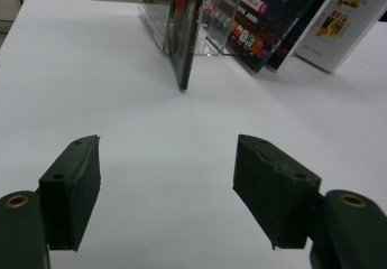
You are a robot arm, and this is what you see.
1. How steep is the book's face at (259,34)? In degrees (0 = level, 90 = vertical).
73°
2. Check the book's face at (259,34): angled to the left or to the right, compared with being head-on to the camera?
left
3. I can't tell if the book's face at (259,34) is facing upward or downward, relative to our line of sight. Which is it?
up
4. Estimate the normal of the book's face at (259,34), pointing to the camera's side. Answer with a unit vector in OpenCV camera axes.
[-0.79, -0.14, -0.60]
